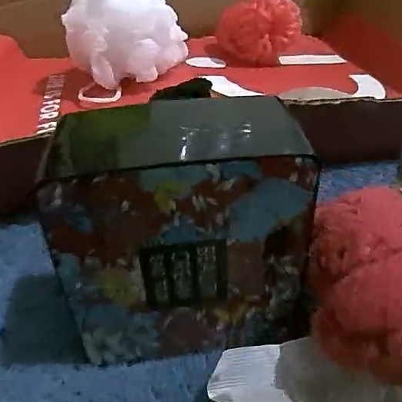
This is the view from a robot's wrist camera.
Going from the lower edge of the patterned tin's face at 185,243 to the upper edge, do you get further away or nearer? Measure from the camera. nearer
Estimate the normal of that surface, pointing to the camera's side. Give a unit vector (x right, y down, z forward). x=0.11, y=0.52, z=-0.84
